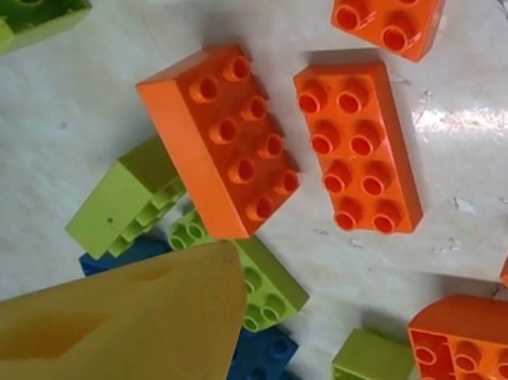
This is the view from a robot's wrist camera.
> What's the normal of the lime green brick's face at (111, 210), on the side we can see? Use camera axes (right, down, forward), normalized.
[-0.59, 0.55, -0.60]
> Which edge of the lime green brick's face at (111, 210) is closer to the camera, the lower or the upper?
upper
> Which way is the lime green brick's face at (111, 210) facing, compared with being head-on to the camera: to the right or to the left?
left
